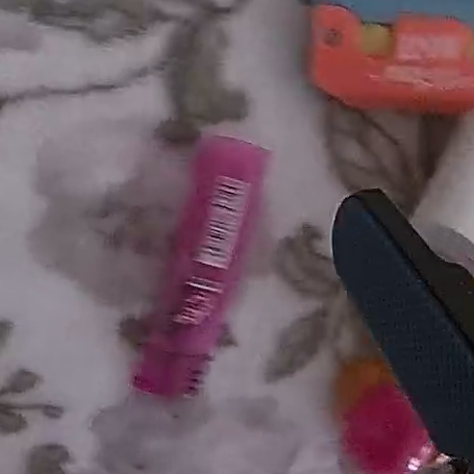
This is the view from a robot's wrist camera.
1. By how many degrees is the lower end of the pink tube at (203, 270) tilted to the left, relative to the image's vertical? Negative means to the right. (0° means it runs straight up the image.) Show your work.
Ends: lower (162, 400); upper (238, 137)
Result: 16
